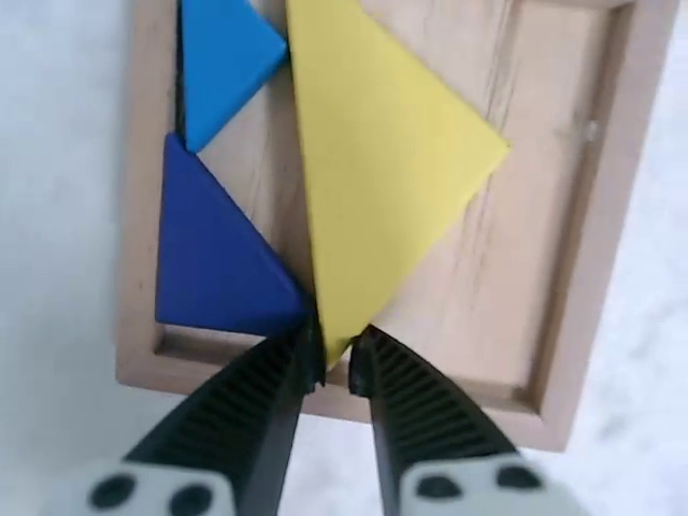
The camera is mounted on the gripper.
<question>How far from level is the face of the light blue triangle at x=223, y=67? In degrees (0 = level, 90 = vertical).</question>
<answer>4°</answer>
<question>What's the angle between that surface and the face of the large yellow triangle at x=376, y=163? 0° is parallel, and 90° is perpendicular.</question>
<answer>3°</answer>
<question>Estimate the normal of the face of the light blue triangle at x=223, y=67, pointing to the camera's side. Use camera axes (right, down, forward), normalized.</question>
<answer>x=-0.05, y=0.22, z=-0.97</answer>
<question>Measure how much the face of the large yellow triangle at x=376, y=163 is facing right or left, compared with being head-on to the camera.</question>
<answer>0°</answer>
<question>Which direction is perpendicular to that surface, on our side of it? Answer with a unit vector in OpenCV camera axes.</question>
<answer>x=-0.06, y=0.17, z=-0.98</answer>
